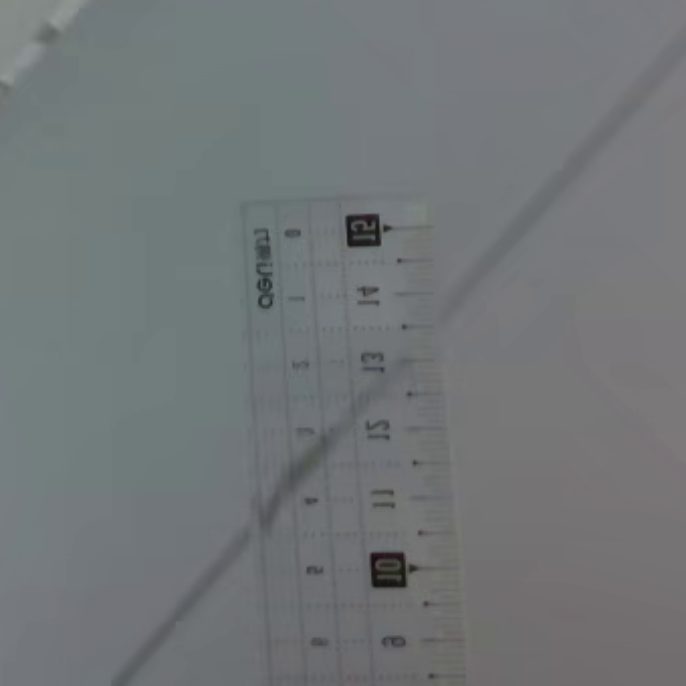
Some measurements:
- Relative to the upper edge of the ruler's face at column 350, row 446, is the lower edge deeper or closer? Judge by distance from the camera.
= Closer
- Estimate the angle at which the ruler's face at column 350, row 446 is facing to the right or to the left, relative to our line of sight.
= 31° left
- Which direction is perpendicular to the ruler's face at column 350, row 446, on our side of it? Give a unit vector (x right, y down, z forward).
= (-0.48, -0.44, -0.76)
